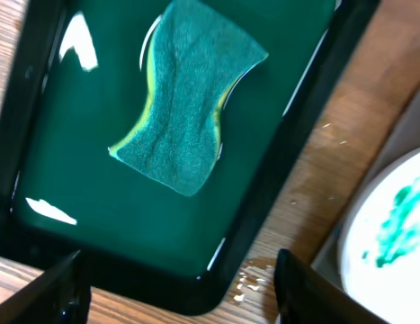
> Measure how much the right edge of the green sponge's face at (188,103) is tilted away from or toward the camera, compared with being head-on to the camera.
Away by 3°.
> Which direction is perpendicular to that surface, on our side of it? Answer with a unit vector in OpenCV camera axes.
x=0.13, y=0.31, z=-0.94
